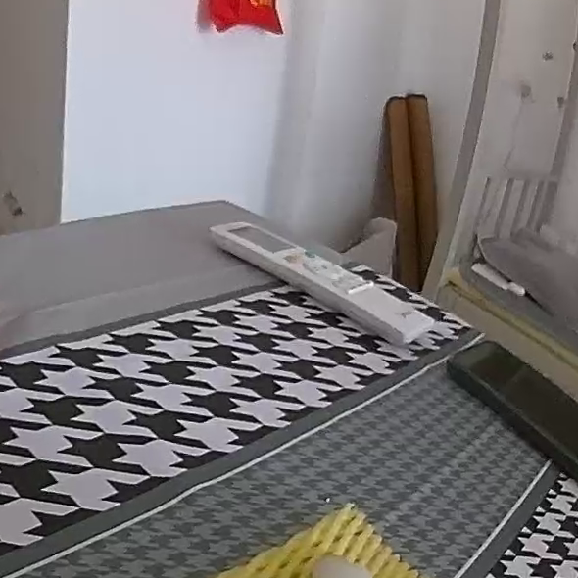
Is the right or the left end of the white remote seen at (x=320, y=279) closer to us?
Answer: The right end.
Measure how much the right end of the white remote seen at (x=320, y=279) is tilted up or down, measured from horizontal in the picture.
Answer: 27° down.
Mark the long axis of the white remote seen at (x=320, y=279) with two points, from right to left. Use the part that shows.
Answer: (x=425, y=338) and (x=212, y=227)
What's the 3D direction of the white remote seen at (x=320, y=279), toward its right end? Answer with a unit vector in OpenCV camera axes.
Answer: [0.78, 0.40, -0.49]
